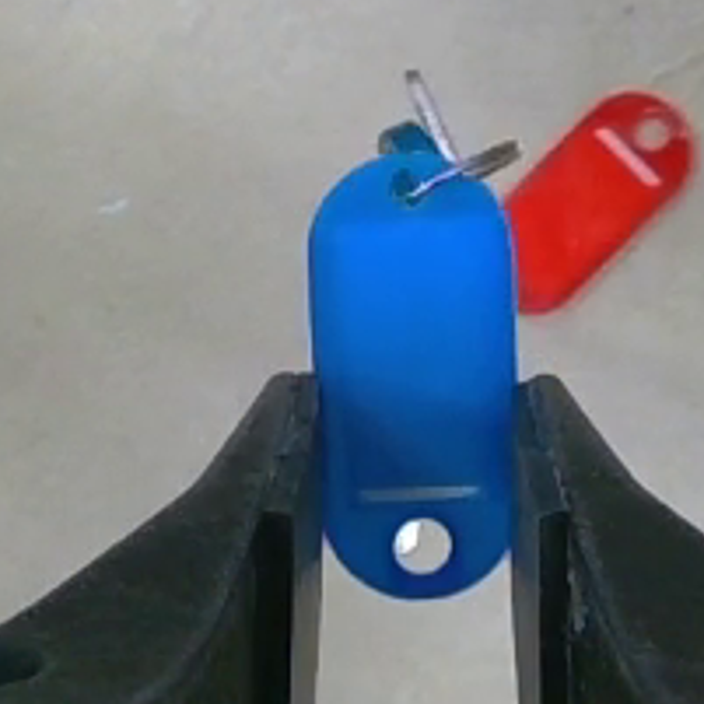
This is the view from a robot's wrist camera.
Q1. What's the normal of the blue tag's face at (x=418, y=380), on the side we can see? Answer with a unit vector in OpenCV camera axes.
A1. x=-0.01, y=0.20, z=-0.98

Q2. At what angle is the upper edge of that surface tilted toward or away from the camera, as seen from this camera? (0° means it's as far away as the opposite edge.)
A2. Toward by 13 degrees.

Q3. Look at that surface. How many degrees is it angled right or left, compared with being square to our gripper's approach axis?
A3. Right by 4 degrees.

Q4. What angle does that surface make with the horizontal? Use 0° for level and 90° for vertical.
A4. 15 degrees.

